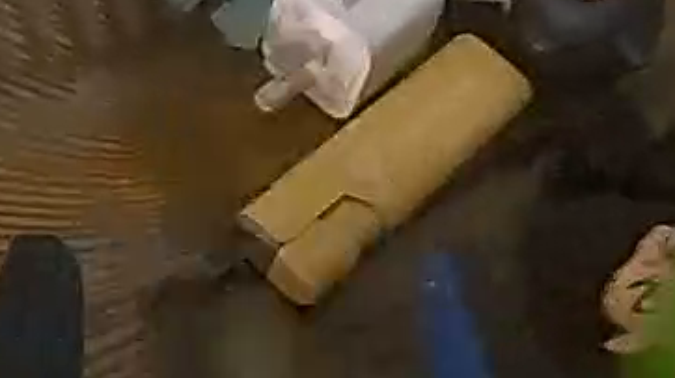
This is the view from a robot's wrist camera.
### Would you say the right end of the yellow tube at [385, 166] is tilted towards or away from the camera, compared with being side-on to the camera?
away

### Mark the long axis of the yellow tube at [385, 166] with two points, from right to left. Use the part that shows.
[507, 56] and [260, 274]

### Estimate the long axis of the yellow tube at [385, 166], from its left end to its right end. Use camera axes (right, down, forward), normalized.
[0.64, -0.55, 0.54]

